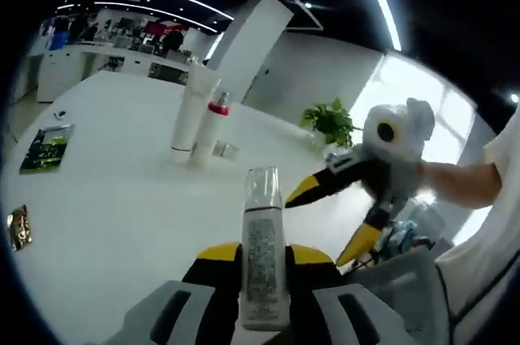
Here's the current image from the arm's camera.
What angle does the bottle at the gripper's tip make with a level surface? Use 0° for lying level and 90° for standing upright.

19 degrees

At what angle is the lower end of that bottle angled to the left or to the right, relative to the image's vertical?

To the right by 1 degree

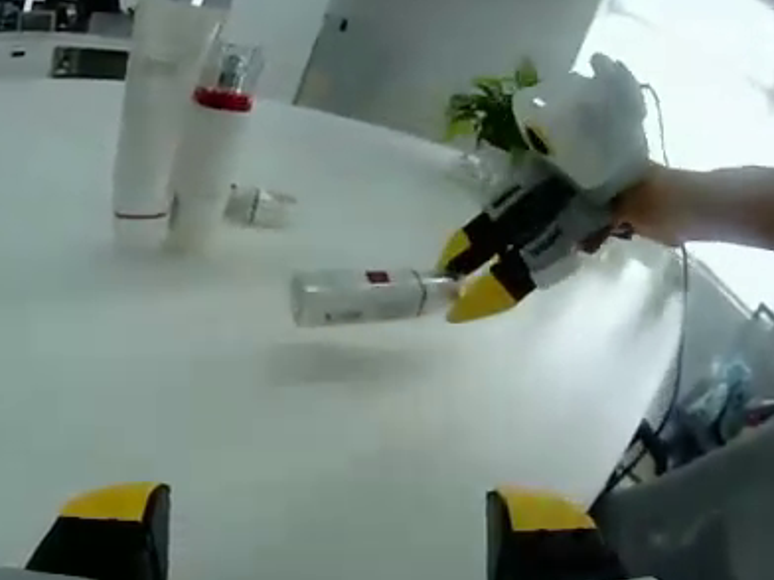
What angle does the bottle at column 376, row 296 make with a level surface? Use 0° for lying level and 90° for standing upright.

10 degrees

